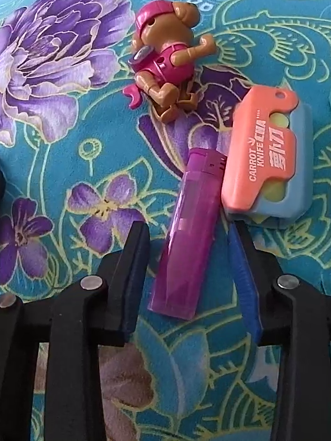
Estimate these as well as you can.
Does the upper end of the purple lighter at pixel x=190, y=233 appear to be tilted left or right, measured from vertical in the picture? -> Right.
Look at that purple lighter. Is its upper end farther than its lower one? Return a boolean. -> True
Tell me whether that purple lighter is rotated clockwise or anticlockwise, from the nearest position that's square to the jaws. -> Clockwise.
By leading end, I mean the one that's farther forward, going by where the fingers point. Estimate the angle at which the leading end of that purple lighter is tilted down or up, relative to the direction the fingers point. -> Up by 47 degrees.
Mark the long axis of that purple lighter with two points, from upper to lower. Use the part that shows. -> x=210, y=149 and x=169, y=316
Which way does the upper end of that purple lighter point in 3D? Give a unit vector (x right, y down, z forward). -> (0.26, -0.94, 0.24)
